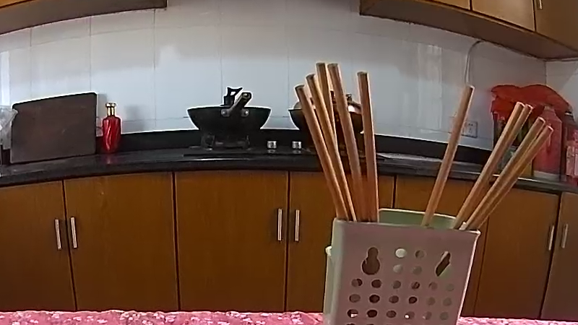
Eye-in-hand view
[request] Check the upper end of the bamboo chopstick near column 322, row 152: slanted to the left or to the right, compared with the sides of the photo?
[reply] to the left
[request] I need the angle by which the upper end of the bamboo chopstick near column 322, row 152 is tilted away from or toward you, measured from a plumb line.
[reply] 27 degrees toward me
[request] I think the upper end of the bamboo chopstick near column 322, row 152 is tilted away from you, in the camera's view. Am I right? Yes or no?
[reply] no
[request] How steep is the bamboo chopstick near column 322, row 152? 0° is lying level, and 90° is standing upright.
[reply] 58 degrees
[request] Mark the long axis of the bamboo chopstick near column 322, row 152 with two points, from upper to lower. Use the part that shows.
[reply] column 299, row 85 and column 344, row 220
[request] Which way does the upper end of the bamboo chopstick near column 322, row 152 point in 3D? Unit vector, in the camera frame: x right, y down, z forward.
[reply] (-0.31, -0.84, -0.44)
